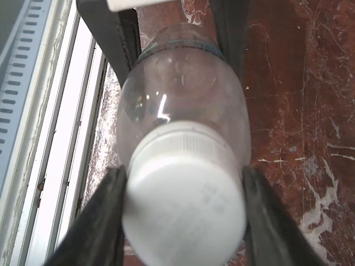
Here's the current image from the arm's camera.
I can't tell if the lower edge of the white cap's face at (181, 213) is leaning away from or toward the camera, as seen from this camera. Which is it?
away
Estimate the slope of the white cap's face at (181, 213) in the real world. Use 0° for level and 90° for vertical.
28 deg
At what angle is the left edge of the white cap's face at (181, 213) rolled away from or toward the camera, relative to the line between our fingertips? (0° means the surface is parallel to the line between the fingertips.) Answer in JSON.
{"direction": "away", "degrees": 1}
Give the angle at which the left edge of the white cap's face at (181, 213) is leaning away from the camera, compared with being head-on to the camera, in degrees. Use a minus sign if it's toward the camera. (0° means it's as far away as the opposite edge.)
2
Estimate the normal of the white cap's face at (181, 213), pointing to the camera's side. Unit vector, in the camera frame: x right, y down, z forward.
(-0.04, 0.50, -0.86)
